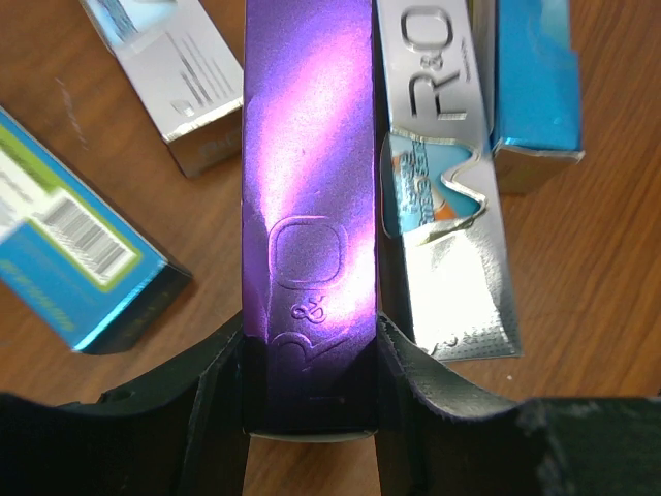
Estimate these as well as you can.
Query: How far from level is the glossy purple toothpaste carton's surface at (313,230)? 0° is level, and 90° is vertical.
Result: 7 degrees
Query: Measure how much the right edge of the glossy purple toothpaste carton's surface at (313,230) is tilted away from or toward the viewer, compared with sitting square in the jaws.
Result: 1 degree away
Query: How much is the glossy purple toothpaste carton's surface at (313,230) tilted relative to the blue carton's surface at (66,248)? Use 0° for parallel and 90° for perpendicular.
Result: 6 degrees
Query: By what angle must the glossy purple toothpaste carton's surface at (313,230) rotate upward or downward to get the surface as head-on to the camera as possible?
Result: turn it 10 degrees down
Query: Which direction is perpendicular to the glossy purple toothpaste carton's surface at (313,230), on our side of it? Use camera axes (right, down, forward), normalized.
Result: (0.01, -0.13, -0.99)
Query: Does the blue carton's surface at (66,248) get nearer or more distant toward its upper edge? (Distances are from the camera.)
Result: more distant
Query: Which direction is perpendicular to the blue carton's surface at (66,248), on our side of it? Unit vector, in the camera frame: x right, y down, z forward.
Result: (0.07, -0.23, -0.97)
